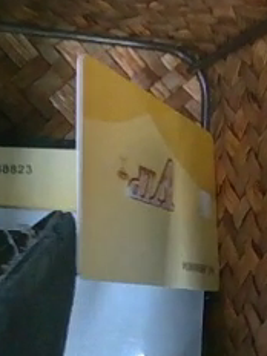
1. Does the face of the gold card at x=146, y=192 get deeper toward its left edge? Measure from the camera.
No.
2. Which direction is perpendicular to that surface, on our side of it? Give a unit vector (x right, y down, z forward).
[0.84, -0.04, -0.55]
